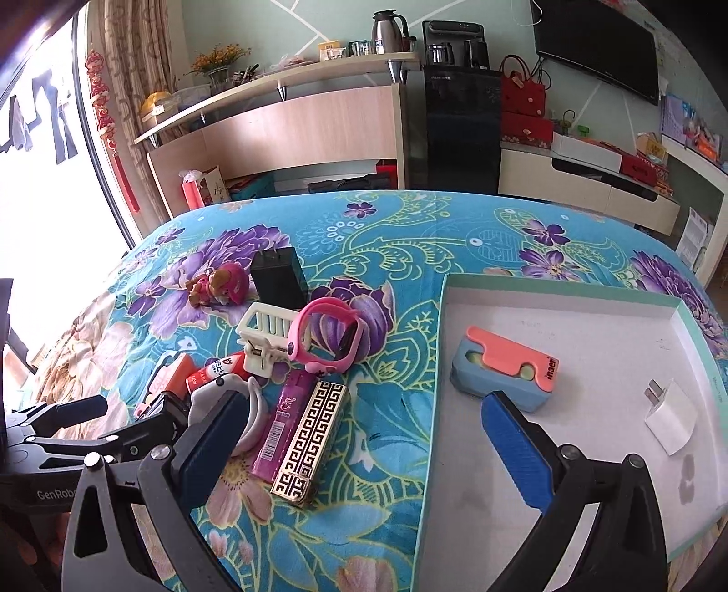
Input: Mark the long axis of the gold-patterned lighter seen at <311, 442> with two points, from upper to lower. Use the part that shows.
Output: <336, 382> and <287, 502>
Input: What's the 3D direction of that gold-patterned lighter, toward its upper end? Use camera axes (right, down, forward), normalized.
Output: x=0.28, y=-0.64, z=0.71
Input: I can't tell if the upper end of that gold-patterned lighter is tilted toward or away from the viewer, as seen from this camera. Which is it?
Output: away
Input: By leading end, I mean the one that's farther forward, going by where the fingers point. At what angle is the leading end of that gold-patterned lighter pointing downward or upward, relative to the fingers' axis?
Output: 31° up
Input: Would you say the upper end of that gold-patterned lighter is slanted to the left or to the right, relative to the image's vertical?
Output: right
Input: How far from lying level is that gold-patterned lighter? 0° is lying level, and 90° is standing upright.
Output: 2°
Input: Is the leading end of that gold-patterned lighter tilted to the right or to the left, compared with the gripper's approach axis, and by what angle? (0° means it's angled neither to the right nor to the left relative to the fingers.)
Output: 19° right
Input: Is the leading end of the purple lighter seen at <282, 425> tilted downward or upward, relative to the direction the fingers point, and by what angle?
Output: 32° up
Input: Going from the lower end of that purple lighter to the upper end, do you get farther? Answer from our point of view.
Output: yep
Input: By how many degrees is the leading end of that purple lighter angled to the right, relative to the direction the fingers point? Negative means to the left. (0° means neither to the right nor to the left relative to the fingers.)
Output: 14
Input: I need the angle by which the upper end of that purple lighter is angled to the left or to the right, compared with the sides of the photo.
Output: 20° right
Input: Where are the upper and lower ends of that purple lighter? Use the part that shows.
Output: <303, 370> and <263, 480>
